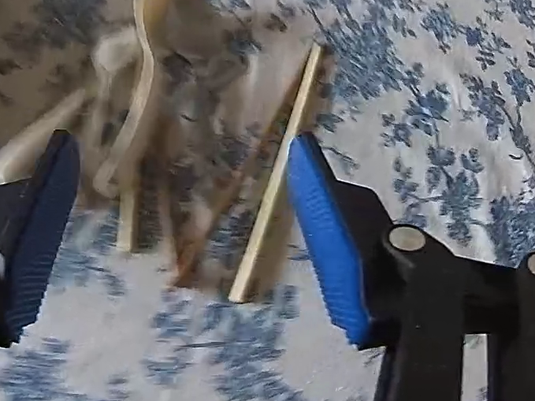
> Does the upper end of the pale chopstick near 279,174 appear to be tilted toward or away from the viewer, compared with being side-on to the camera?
away from the viewer
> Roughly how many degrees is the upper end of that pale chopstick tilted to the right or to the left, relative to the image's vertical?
to the right by 18 degrees
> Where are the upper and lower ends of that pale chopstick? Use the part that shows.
317,43 and 234,302
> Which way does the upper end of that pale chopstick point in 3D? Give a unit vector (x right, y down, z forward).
(0.27, -0.85, 0.45)
